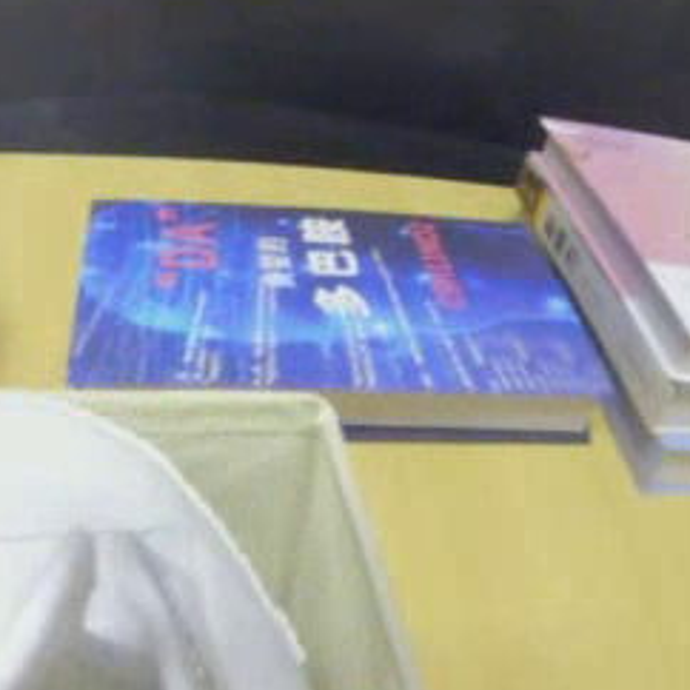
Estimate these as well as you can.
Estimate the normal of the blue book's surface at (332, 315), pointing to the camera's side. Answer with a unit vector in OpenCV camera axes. (0.19, -0.75, -0.63)
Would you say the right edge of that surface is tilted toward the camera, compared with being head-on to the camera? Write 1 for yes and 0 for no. 0
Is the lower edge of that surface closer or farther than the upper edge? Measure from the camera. Closer
